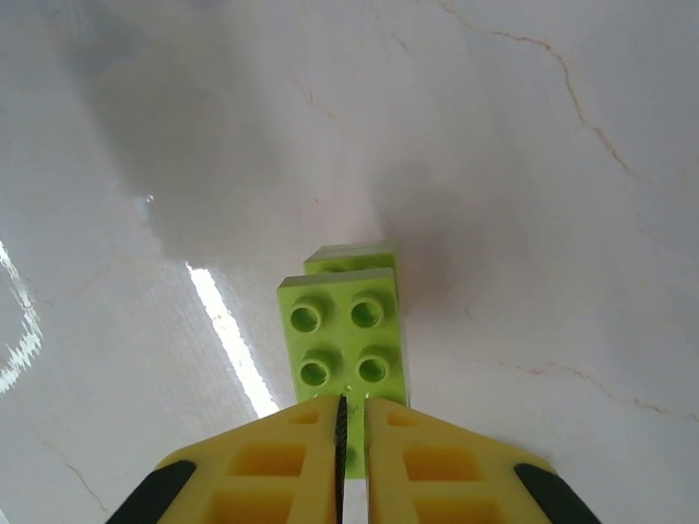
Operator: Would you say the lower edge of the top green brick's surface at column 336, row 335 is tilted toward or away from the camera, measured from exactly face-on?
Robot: Away.
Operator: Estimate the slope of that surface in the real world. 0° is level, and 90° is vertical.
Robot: 2°.
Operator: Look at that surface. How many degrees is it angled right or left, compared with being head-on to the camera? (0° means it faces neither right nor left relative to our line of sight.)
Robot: 9° left.
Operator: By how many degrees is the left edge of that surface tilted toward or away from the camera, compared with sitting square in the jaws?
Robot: 7° away.
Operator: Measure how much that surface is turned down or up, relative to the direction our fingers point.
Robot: 14° up.
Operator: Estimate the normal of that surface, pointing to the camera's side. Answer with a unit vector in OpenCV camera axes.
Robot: [-0.12, 0.22, -0.97]
